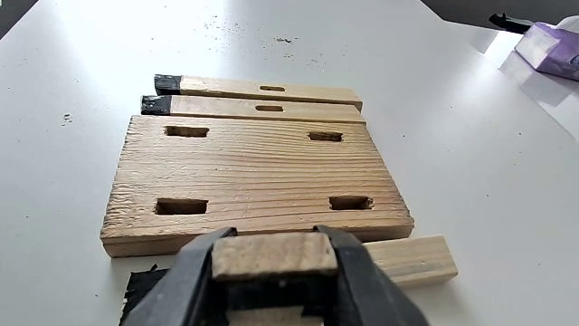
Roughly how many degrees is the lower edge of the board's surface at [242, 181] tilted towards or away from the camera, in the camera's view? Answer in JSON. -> {"direction": "towards", "degrees": 43}
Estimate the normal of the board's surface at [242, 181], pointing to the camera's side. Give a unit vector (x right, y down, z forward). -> [0.15, -0.72, -0.67]
